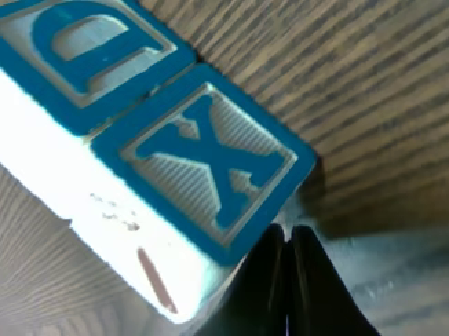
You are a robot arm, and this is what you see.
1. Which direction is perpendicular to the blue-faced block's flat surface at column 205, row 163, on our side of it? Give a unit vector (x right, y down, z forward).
x=0.30, y=-0.44, z=-0.85
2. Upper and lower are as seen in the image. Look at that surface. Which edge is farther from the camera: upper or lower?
the upper edge
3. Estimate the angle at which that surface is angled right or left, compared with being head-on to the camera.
17° right
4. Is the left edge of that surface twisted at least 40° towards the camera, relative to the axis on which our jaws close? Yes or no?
no
